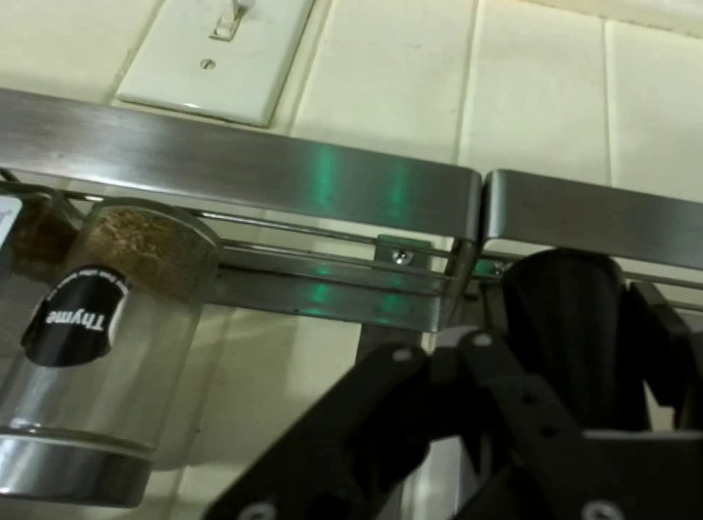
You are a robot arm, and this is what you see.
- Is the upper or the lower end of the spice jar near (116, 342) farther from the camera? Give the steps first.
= Ends: lower (54, 502); upper (168, 206)
Axis, upper to lower (right, down, forward): x=-0.14, y=0.86, z=-0.49
Result: the upper end
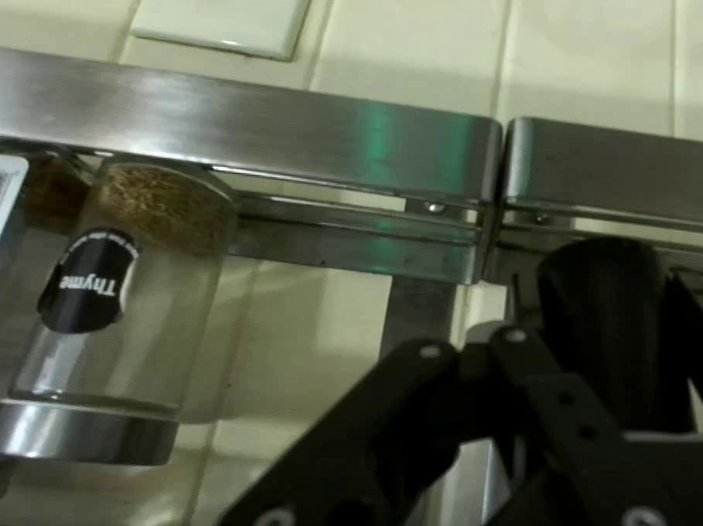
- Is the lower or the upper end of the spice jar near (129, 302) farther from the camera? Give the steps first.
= Ends: lower (79, 460); upper (174, 160)
Axis, upper to lower (right, down, forward): x=-0.15, y=0.94, z=-0.31
Result: the upper end
